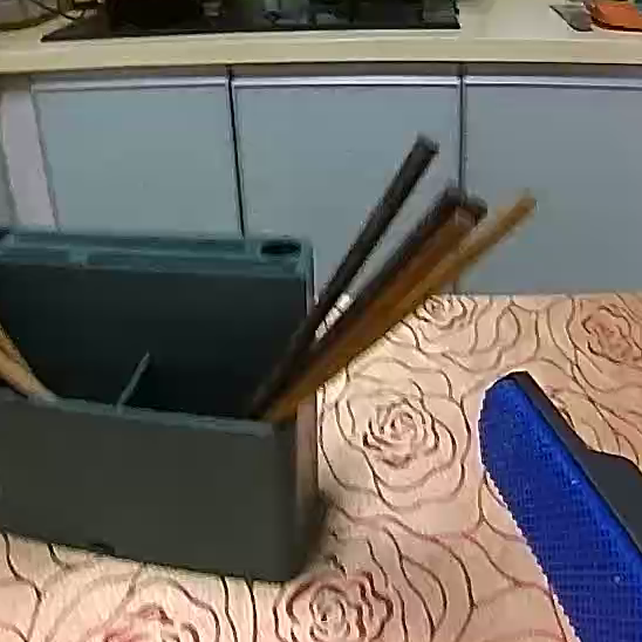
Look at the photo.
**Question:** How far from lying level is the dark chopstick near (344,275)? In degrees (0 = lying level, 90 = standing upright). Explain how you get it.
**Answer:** Ends: lower (254,409); upper (430,139)
Axis, upper to lower (right, down, forward): [-0.49, 0.73, 0.49]
Up: [-0.03, -0.85, -0.53]
Result: 59 degrees

